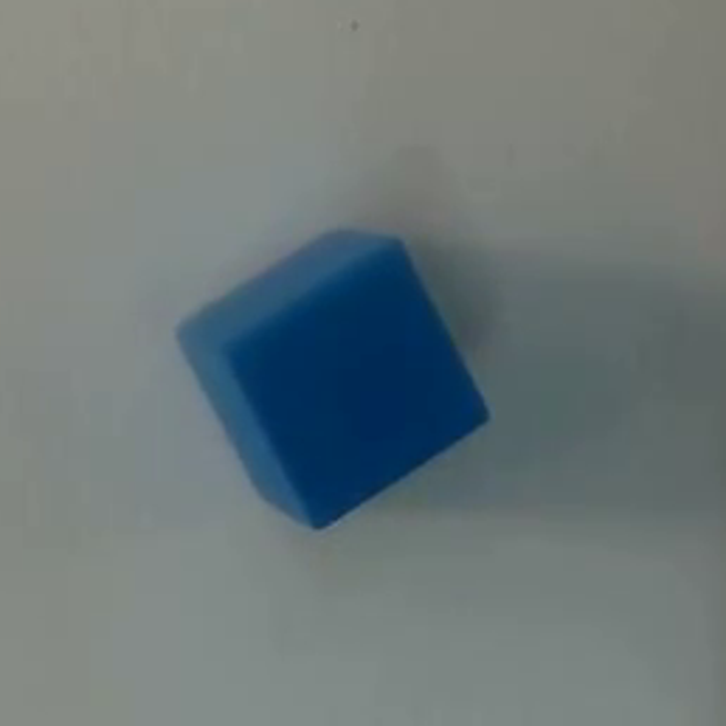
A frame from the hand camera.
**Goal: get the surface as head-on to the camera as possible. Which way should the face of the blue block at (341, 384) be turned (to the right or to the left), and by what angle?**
turn it 17° to the left

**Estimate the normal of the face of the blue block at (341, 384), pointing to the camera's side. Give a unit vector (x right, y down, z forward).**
(0.30, 0.04, -0.95)

